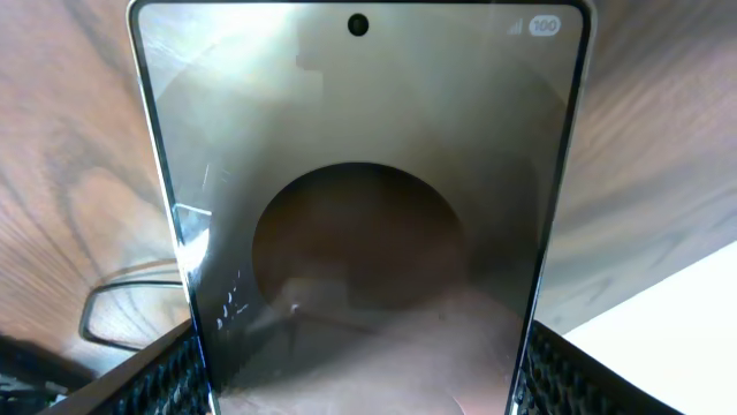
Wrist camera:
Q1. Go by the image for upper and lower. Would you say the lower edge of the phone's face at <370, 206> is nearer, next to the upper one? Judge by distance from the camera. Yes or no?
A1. no

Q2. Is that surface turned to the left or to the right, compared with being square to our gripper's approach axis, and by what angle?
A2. 1 deg to the right

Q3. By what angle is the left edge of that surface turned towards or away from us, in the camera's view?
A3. 0 deg

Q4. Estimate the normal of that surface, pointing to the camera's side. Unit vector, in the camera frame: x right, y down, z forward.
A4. (0.00, 0.34, -0.94)

